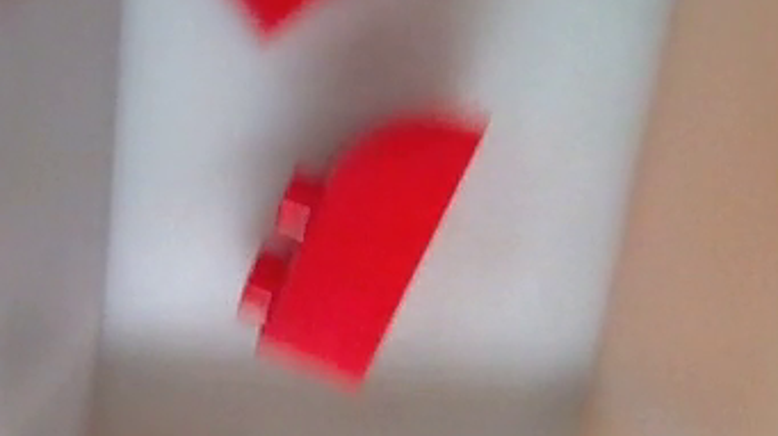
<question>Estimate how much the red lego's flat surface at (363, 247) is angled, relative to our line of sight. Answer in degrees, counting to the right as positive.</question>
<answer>7</answer>
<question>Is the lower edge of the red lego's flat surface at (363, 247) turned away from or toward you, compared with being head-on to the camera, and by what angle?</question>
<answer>Away by 13 degrees.</answer>
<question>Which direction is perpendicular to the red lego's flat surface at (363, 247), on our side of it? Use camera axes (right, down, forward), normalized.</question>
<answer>x=0.14, y=0.20, z=-0.97</answer>
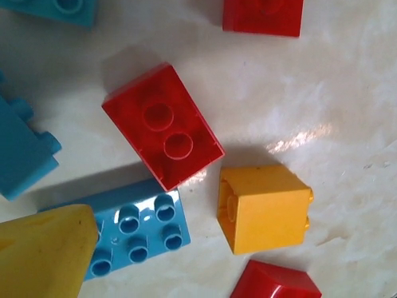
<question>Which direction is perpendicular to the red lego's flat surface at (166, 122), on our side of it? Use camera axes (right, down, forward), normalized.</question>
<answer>x=0.16, y=0.36, z=-0.92</answer>
